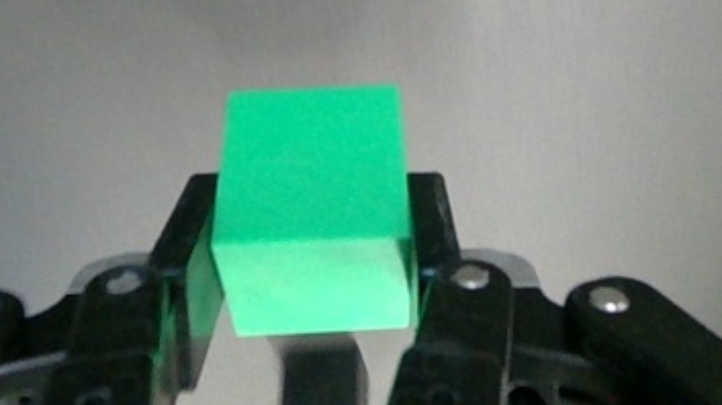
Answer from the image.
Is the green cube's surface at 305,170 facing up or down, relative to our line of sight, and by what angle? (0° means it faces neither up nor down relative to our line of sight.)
up by 36°
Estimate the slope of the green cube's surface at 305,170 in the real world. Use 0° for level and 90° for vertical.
89°
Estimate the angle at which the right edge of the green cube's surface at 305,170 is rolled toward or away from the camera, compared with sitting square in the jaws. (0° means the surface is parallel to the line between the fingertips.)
toward by 2°
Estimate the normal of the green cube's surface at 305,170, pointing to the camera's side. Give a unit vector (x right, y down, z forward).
(-0.05, -0.55, -0.83)
